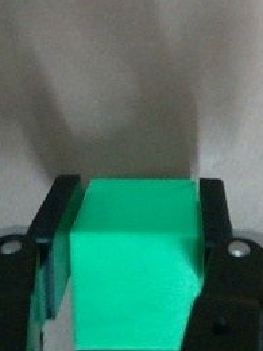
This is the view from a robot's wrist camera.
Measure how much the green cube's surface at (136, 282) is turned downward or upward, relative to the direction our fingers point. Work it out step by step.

Normal (right, down, forward): x=-0.09, y=0.47, z=-0.88
Fingers: x=0.07, y=-0.35, z=0.94
Result: 7 deg downward

